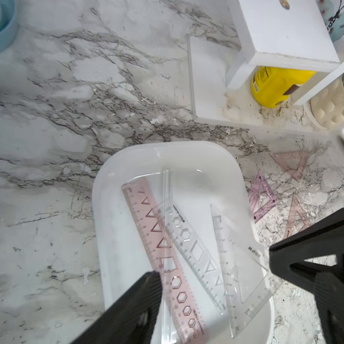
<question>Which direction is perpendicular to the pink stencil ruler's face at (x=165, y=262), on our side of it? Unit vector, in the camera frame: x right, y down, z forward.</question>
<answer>[0.18, -0.26, -0.95]</answer>
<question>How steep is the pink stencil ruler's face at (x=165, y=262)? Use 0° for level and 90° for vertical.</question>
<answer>1 degree</answer>
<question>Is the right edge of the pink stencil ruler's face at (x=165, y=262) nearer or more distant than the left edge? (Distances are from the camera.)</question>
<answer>more distant</answer>
